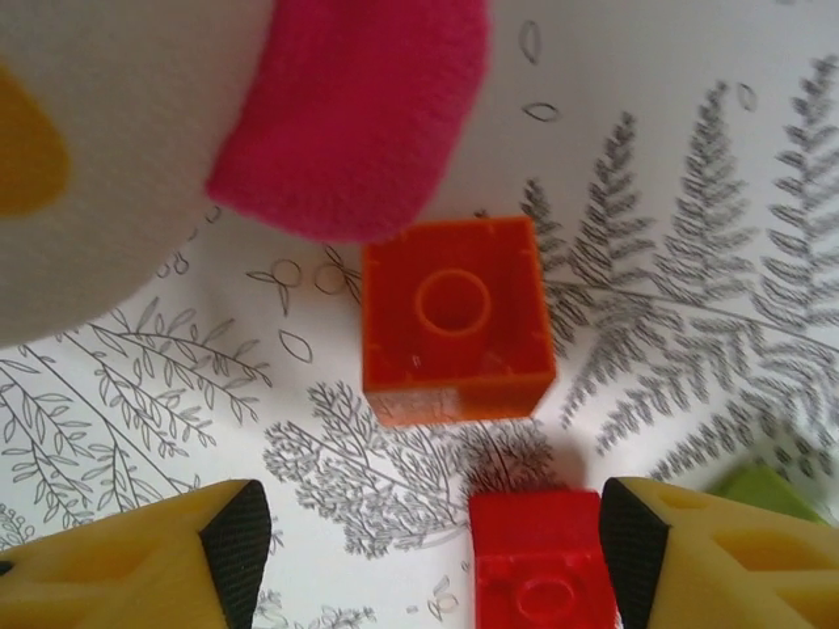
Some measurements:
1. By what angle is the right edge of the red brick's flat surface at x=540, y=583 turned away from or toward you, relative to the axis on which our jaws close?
3 degrees away.
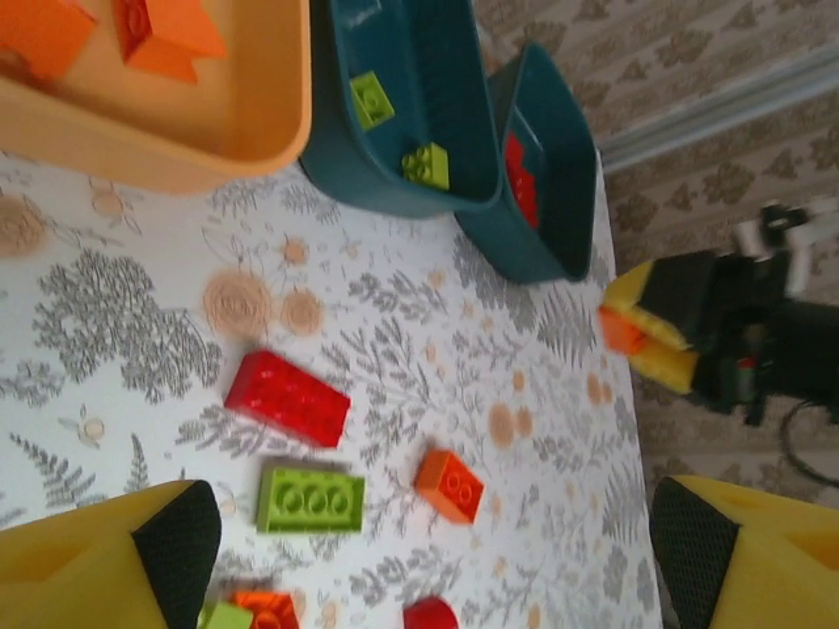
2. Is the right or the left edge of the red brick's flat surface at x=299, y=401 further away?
Right.
